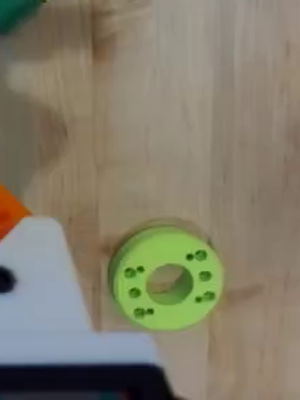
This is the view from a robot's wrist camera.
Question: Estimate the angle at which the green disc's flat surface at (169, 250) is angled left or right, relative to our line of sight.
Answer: 25 degrees right

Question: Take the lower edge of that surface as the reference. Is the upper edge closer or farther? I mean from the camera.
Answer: closer

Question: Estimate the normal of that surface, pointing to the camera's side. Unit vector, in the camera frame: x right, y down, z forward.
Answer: x=0.36, y=0.31, z=-0.88

